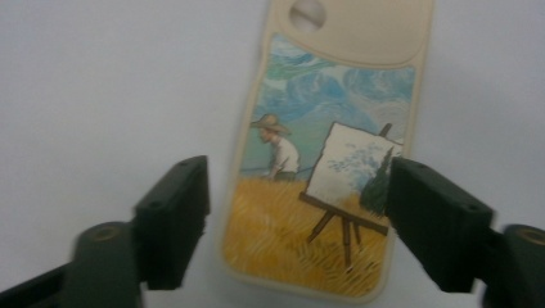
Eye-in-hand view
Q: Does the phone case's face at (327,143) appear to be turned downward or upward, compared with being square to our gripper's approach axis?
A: Up.
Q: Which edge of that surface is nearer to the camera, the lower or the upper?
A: Lower.
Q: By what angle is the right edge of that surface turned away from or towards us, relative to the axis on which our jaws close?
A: Away by 1°.
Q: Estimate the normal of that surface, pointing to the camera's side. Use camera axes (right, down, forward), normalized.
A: [0.03, -0.15, -0.99]
